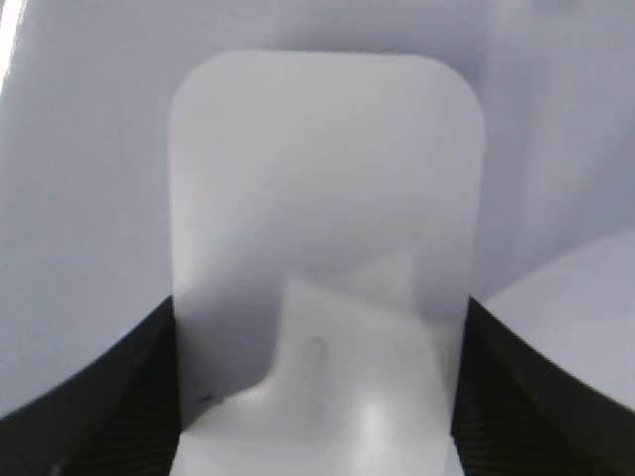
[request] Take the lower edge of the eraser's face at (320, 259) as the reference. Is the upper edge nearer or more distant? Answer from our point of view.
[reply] nearer
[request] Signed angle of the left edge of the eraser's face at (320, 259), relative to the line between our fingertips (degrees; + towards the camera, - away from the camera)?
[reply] -3
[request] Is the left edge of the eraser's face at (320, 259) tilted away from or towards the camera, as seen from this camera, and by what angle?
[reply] away by 1 deg
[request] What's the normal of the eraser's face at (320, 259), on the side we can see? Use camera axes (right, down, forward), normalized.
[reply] [-0.02, 0.26, -0.96]
